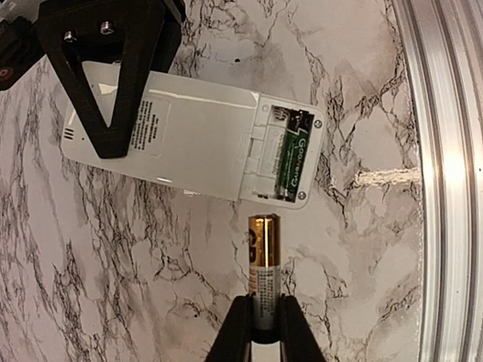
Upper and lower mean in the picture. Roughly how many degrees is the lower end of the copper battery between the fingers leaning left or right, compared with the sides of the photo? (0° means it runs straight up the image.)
1° right
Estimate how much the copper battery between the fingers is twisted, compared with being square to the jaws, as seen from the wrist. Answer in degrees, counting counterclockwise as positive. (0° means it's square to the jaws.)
0
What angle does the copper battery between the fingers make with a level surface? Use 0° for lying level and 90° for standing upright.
5°
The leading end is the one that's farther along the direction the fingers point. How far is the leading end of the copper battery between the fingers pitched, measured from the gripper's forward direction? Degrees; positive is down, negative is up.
-55
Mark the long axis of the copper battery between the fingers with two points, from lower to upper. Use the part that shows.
column 266, row 343 and column 263, row 215
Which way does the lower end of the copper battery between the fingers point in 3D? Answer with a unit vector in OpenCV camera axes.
x=0.02, y=1.00, z=-0.10
